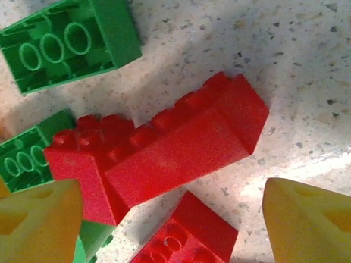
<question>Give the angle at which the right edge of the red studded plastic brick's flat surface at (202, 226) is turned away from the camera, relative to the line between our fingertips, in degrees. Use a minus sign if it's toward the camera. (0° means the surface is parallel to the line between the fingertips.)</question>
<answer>24</answer>
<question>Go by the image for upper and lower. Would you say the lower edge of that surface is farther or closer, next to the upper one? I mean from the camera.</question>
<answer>closer</answer>
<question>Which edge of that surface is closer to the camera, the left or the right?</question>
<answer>left</answer>
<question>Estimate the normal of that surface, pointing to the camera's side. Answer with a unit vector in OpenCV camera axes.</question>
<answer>[0.40, -0.59, -0.70]</answer>
